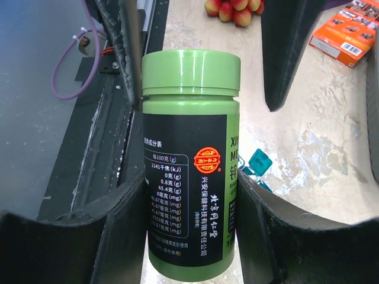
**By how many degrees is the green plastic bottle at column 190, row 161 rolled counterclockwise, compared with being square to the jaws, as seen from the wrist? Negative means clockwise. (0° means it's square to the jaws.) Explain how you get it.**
Ends: upper column 188, row 49; lower column 193, row 281
Axis, lower to upper (right, down, forward): (-0.02, -0.99, -0.17)
Fingers: (0.01, -0.76, 0.65)
Result: 1

